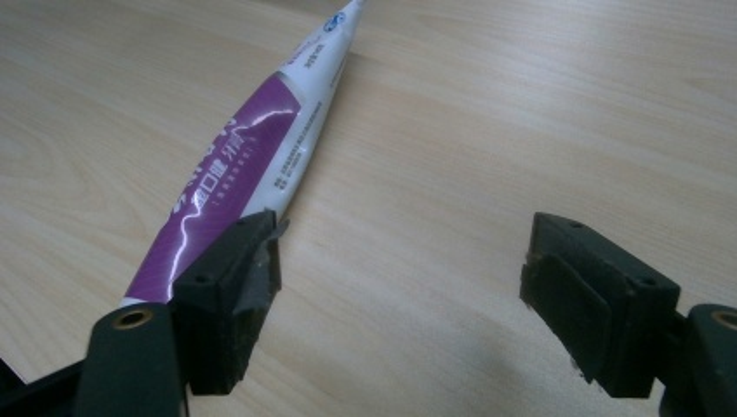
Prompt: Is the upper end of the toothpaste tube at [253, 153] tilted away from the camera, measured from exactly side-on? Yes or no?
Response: Yes.

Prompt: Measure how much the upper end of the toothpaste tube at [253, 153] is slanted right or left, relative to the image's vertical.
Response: 38 degrees right.

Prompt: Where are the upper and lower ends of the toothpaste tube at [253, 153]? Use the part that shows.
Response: [367, 6] and [133, 310]

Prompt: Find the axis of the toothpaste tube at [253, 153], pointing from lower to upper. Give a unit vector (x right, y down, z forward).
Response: x=0.41, y=-0.78, z=0.47

